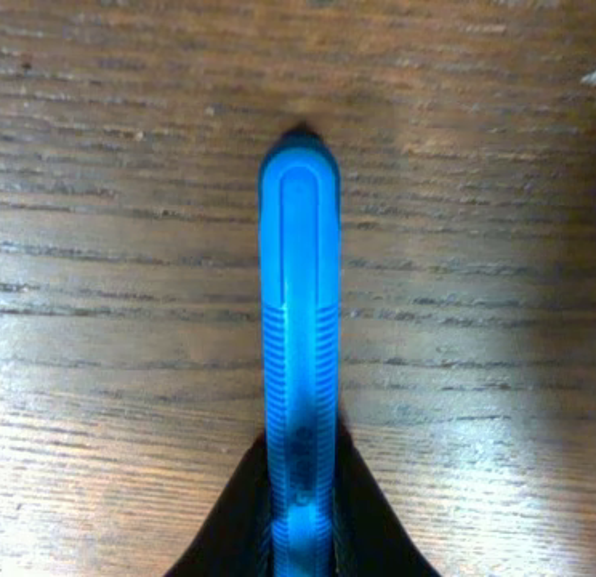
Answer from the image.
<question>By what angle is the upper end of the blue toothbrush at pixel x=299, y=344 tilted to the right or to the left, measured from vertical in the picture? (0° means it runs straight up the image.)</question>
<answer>2 deg left</answer>
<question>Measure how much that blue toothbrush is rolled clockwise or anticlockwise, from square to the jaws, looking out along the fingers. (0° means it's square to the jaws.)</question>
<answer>2 deg anticlockwise</answer>
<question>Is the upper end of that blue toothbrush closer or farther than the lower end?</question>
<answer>closer</answer>
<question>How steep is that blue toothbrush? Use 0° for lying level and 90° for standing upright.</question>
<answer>11 deg</answer>
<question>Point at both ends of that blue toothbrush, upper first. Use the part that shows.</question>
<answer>x=292, y=130 and x=308, y=575</answer>
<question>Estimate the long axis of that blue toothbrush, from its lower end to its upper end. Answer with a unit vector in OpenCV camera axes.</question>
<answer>(-0.03, -0.96, -0.27)</answer>
